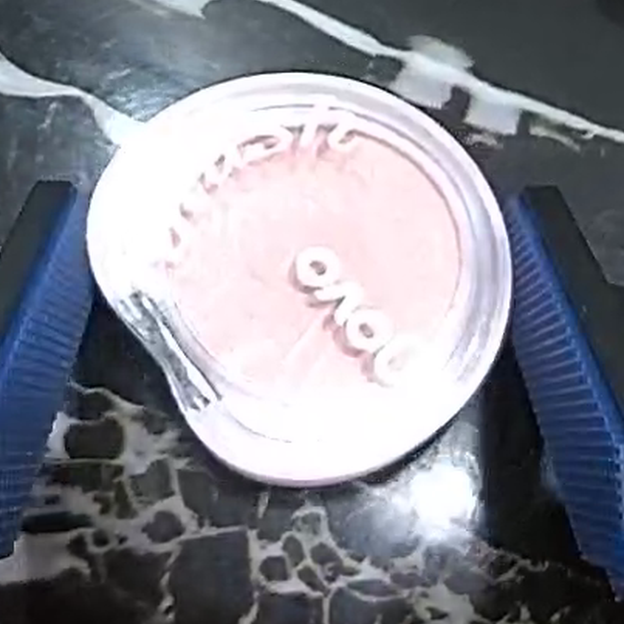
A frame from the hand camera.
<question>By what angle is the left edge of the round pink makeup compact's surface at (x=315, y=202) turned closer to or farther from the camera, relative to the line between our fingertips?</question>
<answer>2° farther from the camera</answer>
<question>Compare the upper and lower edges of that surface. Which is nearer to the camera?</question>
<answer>the lower edge</answer>
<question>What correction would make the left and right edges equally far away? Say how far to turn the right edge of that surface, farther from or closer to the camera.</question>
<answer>turn it 1° farther from the camera</answer>
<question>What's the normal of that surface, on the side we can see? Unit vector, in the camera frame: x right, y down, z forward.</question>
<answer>(-0.03, -0.24, -0.97)</answer>
